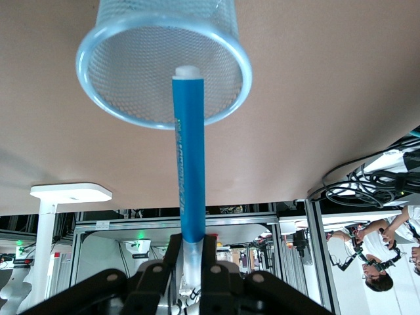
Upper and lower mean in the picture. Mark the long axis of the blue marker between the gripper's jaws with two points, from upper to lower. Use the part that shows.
column 187, row 65 and column 194, row 291
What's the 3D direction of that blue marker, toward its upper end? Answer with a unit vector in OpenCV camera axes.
(0.00, -0.91, -0.41)
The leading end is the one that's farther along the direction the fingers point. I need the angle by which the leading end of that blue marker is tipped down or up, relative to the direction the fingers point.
down by 72°
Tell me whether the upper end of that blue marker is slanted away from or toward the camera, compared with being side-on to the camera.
toward the camera
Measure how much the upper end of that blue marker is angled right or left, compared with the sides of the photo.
left by 2°
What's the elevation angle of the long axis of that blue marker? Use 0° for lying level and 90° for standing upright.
43°
